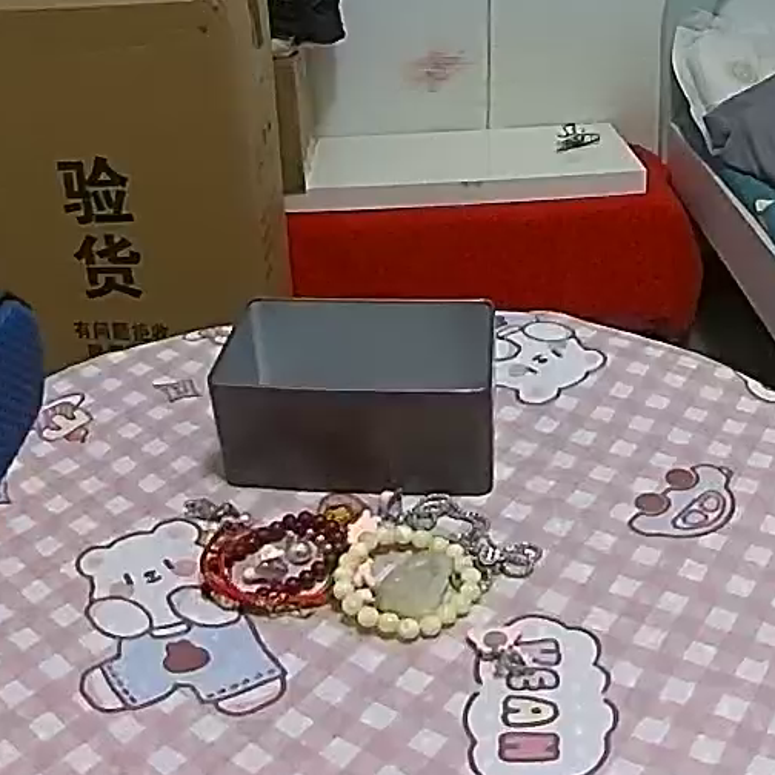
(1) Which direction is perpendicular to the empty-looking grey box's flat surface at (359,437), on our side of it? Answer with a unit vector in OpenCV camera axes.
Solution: [-0.11, 0.55, -0.83]
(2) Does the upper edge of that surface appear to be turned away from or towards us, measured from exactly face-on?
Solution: towards us
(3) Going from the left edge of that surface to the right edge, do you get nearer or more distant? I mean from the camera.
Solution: nearer
